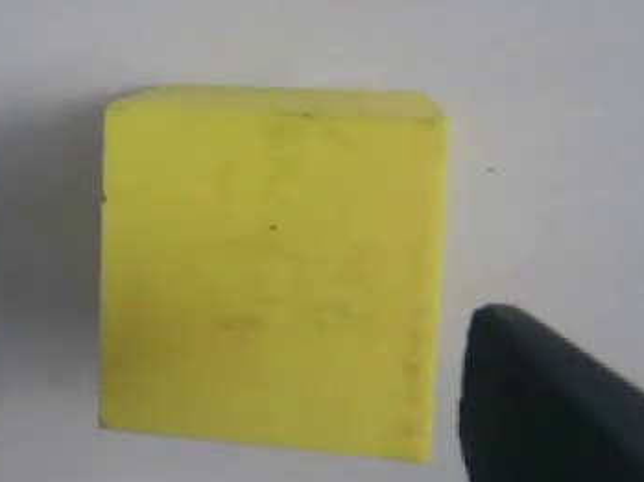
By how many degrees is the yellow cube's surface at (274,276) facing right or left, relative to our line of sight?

Left by 5 degrees

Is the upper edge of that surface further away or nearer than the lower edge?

Nearer

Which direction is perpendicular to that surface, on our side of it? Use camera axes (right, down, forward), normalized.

x=-0.04, y=0.23, z=-0.97

